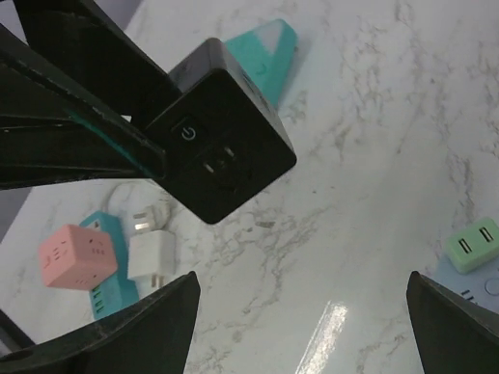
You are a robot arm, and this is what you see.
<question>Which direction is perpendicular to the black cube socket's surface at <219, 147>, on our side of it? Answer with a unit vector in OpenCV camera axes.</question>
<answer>x=0.09, y=0.49, z=-0.86</answer>
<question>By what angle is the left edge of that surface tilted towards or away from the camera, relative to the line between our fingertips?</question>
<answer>12 degrees towards</answer>
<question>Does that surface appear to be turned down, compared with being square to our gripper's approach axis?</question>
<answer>No</answer>
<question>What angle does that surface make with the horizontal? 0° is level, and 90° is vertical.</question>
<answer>64 degrees</answer>
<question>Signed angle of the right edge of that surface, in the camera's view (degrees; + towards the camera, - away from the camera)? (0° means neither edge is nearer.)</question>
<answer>-2</answer>
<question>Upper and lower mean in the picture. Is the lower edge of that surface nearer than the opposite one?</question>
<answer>No</answer>
